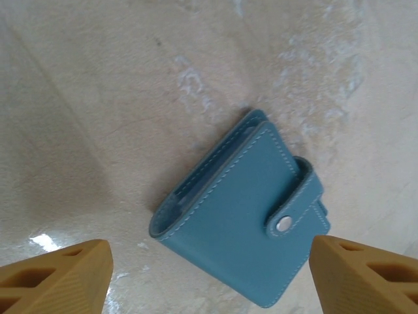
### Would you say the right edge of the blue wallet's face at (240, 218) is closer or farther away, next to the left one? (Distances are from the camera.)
farther away

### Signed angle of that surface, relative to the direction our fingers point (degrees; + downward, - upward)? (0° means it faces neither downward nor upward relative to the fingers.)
-8

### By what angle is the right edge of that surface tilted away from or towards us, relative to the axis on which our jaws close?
away from us by 29°

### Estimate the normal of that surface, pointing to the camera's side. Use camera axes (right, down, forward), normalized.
(0.49, 0.28, -0.82)

